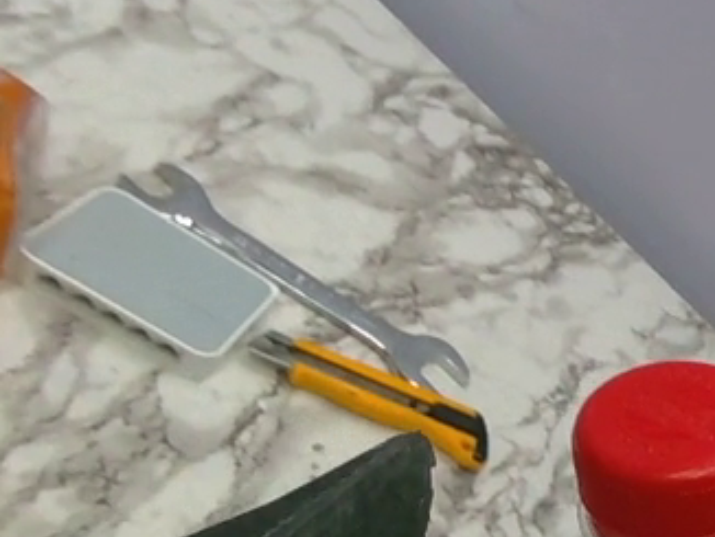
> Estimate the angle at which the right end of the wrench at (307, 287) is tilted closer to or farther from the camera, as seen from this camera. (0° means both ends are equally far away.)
Closer to the camera by 6 degrees
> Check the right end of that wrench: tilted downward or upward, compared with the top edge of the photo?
Downward
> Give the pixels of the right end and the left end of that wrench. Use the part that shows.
(461, 389) and (127, 168)
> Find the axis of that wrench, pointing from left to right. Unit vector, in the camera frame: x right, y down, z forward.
x=0.81, y=0.58, z=-0.08
